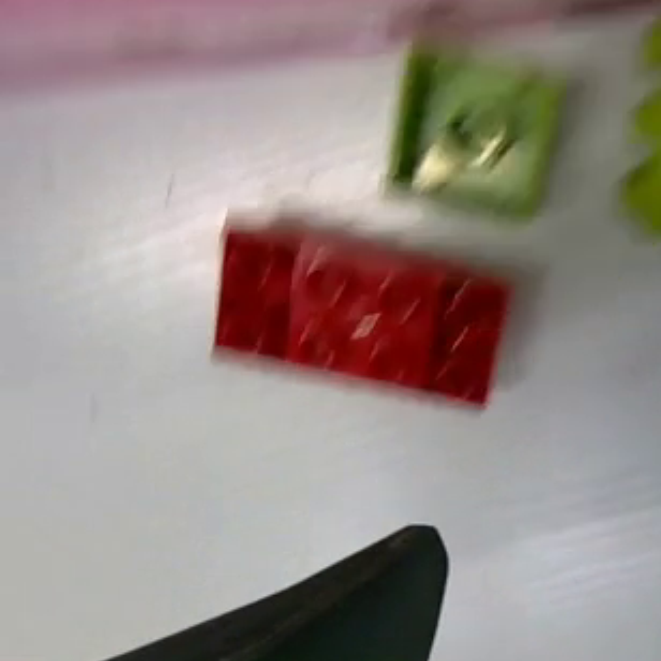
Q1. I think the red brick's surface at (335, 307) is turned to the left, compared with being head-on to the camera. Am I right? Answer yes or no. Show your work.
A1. Normal (right, down, forward): (-0.29, 0.20, -0.94)
Result: yes

